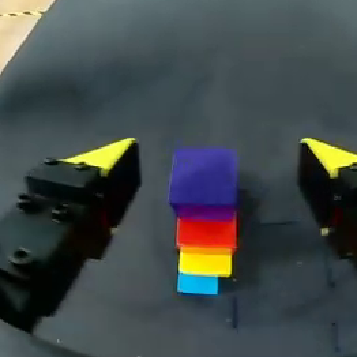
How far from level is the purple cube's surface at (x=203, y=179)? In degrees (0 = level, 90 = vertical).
8 degrees

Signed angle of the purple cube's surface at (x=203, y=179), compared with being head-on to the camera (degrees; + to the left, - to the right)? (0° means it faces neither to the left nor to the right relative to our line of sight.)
3

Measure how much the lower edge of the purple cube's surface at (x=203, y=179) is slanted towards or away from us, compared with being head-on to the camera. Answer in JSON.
{"direction": "towards", "degrees": 30}

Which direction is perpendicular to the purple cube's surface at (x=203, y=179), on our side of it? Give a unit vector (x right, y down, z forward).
x=-0.10, y=-0.50, z=-0.86

